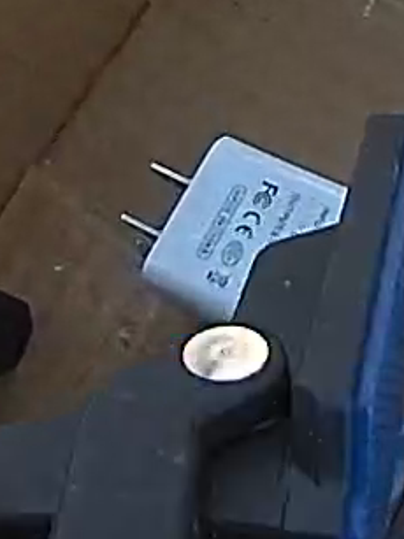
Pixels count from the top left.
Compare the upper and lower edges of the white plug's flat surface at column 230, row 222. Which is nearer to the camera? lower
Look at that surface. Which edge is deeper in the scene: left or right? left
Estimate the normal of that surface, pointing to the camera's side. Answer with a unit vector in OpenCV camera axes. [-0.40, -0.32, -0.86]
